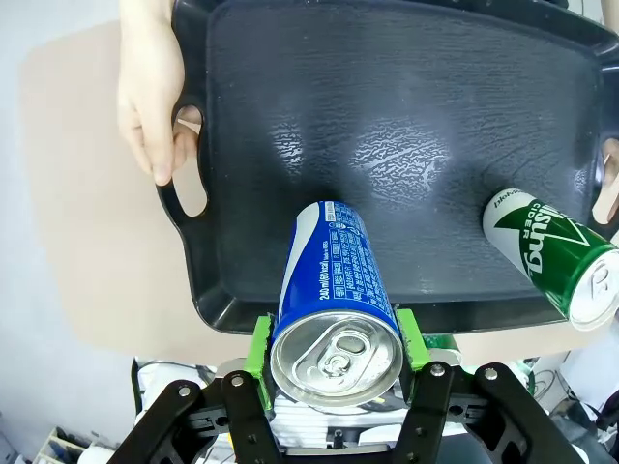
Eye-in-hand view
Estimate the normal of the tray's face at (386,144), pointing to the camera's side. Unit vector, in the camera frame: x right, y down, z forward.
(-0.05, 0.36, -0.93)
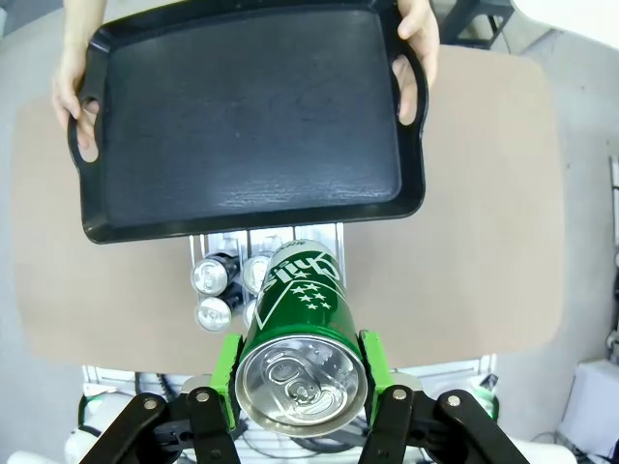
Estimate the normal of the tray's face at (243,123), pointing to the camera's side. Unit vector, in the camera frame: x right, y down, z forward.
(0.01, 0.03, -1.00)
